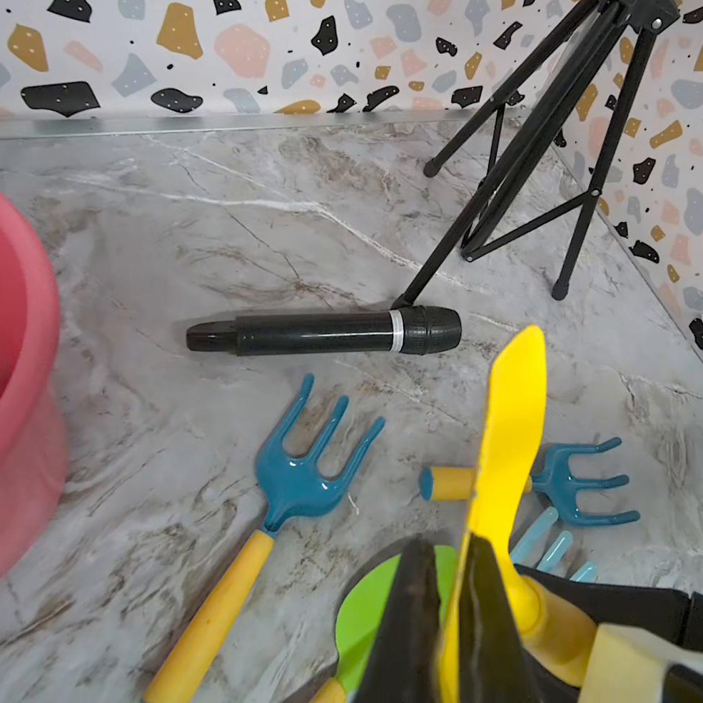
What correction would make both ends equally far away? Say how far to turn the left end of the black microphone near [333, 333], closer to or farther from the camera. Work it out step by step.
Ends: left [186, 338]; right [461, 329]
Axis, right to left (right, down, forward): [-0.99, 0.03, -0.15]
Result: Turn it 7 degrees farther from the camera.
